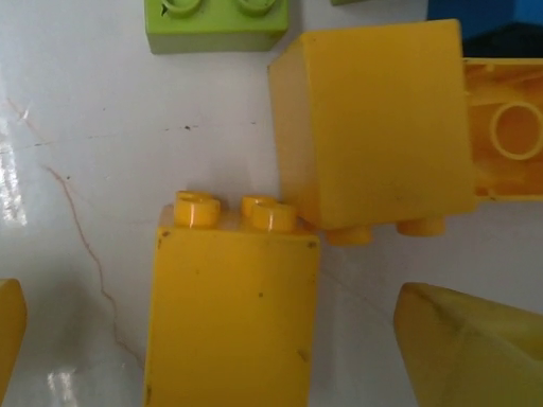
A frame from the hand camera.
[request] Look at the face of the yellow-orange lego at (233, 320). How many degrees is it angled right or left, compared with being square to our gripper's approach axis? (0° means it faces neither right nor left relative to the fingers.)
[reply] right by 4 degrees
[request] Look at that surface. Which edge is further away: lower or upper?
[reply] the lower edge
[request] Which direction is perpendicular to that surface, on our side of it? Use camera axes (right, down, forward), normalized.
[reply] x=0.21, y=0.11, z=-0.97
